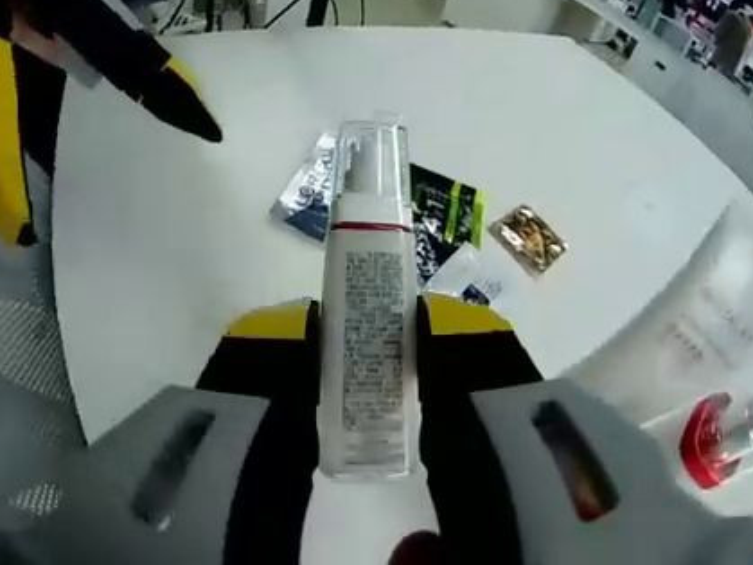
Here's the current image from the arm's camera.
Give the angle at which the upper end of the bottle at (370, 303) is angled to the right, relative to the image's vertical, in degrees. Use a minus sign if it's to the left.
3
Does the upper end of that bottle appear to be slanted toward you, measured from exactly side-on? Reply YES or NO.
NO
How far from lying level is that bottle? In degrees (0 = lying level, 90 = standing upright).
19 deg
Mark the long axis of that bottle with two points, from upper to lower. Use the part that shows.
(378, 122) and (361, 479)
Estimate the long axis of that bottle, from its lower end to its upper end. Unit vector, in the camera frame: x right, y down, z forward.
[0.04, -0.98, 0.19]
